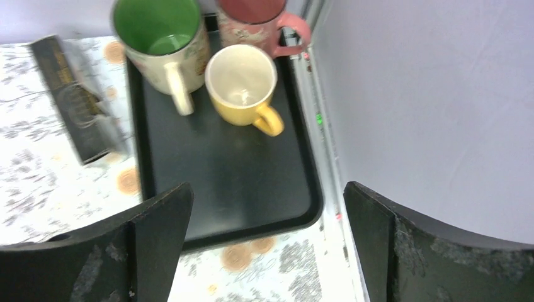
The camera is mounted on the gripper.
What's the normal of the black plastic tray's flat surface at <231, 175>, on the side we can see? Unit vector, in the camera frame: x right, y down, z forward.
[0.08, -0.21, -0.98]
